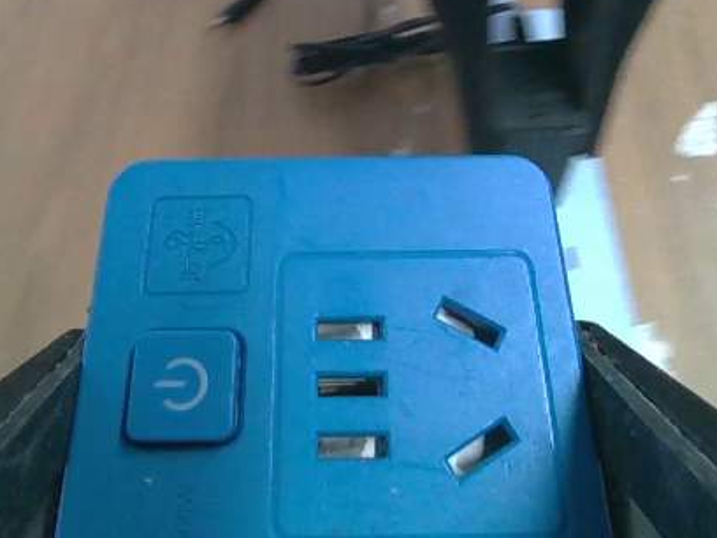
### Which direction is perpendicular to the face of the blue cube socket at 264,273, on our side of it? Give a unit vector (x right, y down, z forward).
[0.04, -0.29, -0.96]

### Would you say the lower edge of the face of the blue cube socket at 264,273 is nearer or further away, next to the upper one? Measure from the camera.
Nearer.

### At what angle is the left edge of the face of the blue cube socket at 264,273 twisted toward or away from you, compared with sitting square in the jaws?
1 degree toward.

